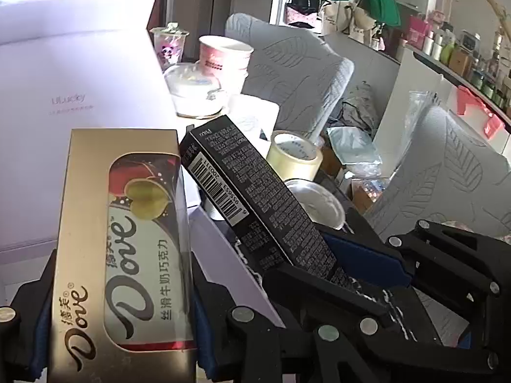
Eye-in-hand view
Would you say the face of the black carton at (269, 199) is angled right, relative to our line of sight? Yes.
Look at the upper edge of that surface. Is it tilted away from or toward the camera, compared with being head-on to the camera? Away from the camera.
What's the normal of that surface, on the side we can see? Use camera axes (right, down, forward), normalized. x=0.54, y=-0.46, z=-0.70
